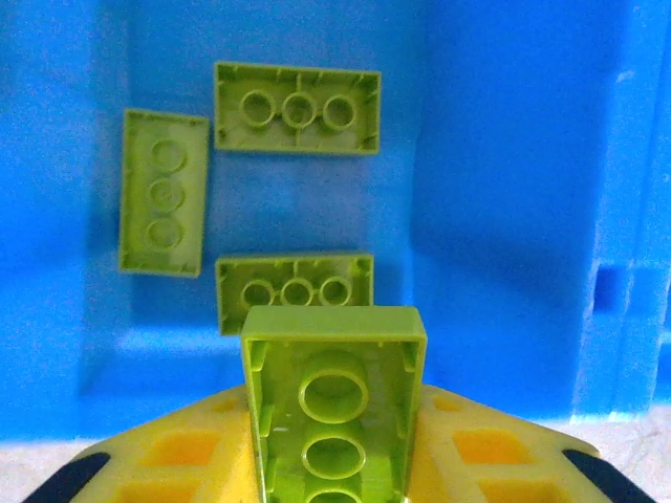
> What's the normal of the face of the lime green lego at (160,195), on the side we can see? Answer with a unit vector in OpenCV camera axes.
x=0.28, y=0.12, z=-0.95
